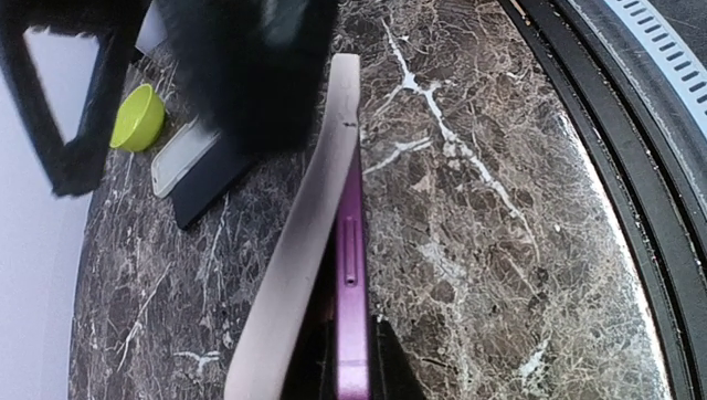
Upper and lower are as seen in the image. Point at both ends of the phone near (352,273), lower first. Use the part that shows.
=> (351,399) and (352,147)
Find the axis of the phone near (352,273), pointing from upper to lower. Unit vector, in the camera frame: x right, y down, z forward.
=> x=0.00, y=0.77, z=-0.64
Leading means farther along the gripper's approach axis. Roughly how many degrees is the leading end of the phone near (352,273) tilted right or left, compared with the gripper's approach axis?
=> Right by 1°
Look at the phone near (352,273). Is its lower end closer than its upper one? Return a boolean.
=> True
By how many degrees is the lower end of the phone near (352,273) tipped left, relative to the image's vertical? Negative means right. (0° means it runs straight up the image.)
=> 0
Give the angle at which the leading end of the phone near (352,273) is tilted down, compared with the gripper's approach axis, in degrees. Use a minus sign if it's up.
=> -16
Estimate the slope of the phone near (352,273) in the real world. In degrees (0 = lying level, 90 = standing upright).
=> 16°
